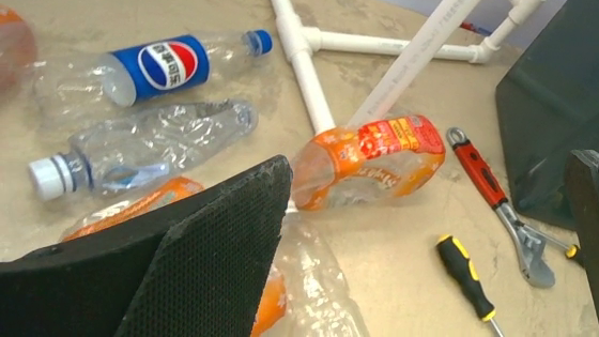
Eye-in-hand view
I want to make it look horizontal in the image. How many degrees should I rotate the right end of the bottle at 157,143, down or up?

turn it down by 19°

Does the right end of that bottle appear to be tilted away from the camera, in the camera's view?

yes

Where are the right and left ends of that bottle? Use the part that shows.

255,111 and 33,185

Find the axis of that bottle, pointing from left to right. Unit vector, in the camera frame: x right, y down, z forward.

[0.77, -0.37, 0.51]

